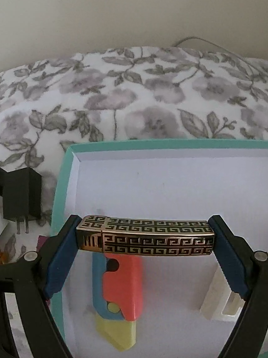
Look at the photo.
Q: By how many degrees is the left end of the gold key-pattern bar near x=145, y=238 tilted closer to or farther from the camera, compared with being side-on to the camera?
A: Farther from the camera by 2 degrees
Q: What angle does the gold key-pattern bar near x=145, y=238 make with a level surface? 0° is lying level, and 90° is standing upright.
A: 0 degrees
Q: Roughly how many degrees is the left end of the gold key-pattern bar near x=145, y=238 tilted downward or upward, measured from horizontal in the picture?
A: Upward by 3 degrees
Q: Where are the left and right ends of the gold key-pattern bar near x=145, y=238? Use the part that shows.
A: x=75, y=231 and x=214, y=238
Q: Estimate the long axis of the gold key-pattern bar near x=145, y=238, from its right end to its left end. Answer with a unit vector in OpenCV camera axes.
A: (-0.99, -0.04, 0.10)
